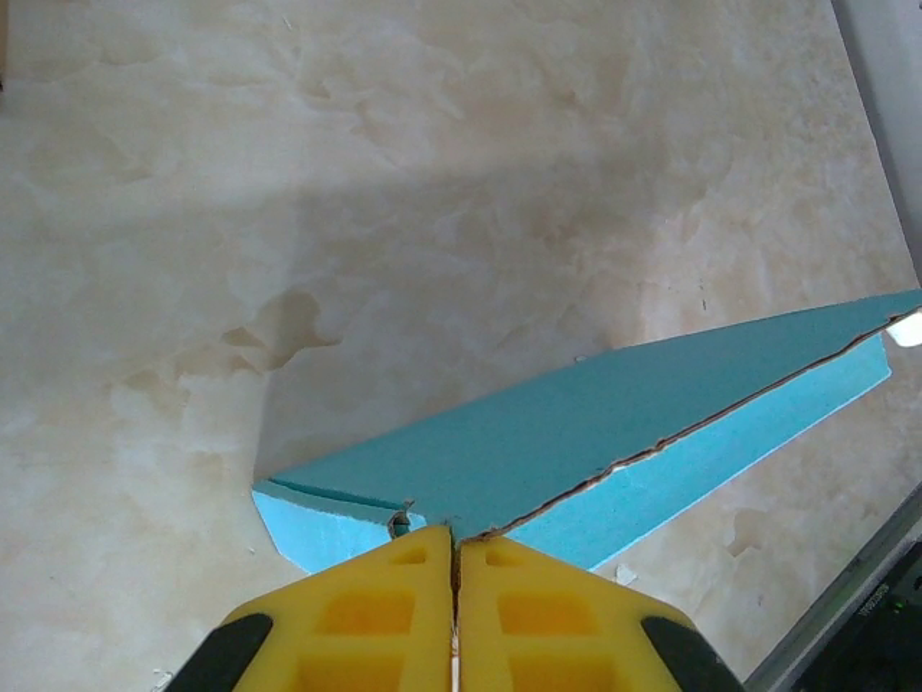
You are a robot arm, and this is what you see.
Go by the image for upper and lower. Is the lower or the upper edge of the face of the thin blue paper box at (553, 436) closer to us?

The lower edge.

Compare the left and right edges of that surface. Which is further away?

The left edge.

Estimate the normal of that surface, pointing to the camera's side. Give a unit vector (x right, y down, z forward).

x=-0.25, y=-0.97, z=-0.05

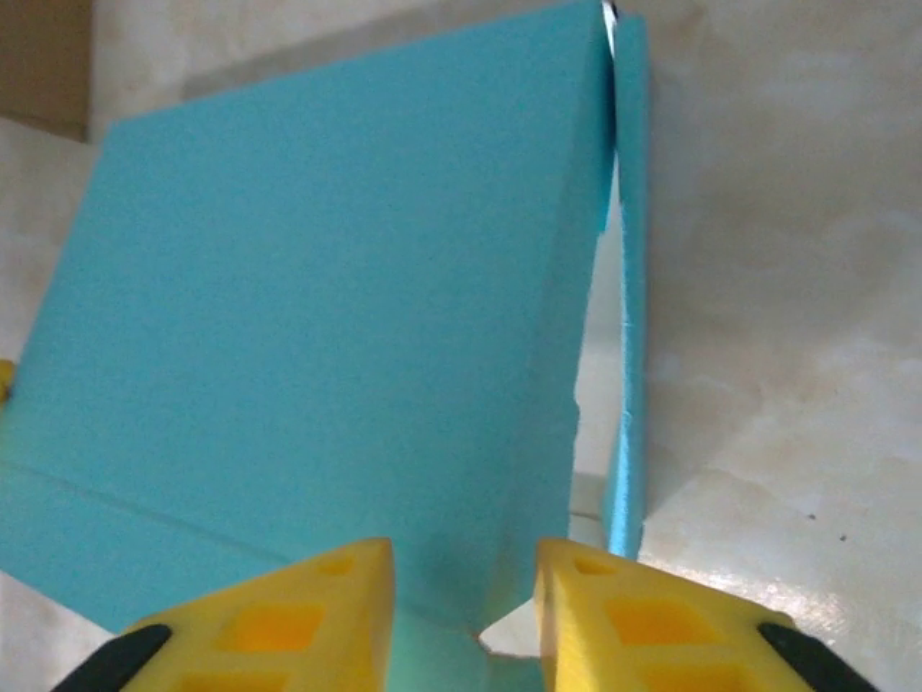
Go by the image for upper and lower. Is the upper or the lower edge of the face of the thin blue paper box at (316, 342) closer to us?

The lower edge.

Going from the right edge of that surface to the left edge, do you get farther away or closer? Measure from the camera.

Farther away.

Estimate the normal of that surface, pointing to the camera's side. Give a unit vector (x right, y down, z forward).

x=-0.45, y=-0.30, z=-0.84

